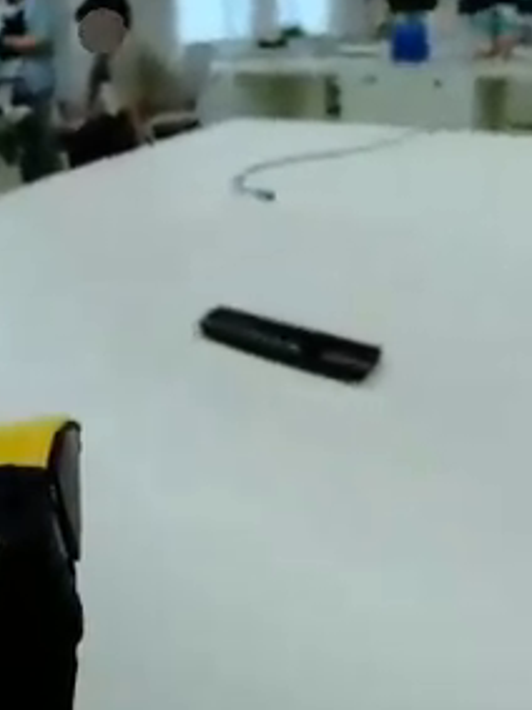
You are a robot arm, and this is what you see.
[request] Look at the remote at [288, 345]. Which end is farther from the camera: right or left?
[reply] left
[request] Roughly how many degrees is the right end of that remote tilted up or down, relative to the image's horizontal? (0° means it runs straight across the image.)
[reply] down by 16 deg
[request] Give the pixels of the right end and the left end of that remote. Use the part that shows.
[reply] [378, 368] and [200, 317]
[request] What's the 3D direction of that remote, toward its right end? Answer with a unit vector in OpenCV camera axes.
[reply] [0.83, 0.25, -0.50]
